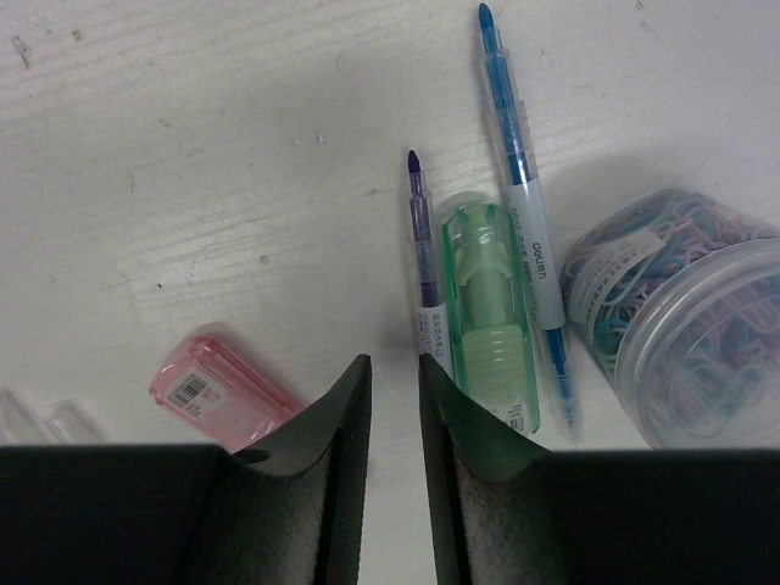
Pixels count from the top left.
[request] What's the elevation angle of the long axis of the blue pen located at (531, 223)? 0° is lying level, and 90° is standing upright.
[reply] 3°
